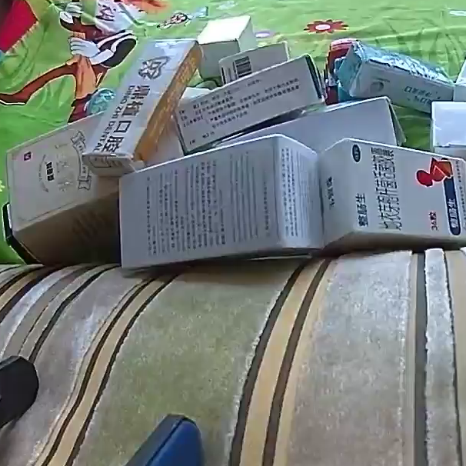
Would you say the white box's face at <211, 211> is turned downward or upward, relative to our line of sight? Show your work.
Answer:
Normal (right, down, forward): x=-0.54, y=-0.11, z=-0.83
Result: up
